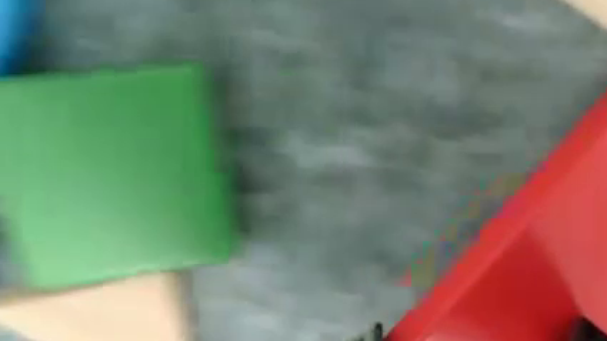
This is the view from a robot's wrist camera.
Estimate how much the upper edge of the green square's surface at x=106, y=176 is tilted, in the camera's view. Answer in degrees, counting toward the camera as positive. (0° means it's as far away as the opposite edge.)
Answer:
17
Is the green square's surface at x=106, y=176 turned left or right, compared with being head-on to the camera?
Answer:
left
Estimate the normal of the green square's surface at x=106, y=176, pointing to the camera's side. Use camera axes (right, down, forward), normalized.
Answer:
x=-0.07, y=0.26, z=-0.96
